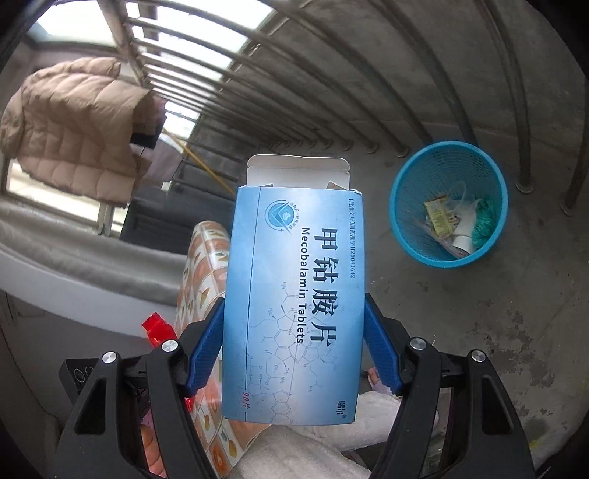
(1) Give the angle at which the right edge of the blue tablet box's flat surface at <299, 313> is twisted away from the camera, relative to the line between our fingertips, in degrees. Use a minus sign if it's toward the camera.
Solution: -1
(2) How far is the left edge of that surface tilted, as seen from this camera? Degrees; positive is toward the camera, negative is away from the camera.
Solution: 1
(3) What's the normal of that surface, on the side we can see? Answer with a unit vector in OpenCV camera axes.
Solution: [-0.01, -0.27, -0.96]
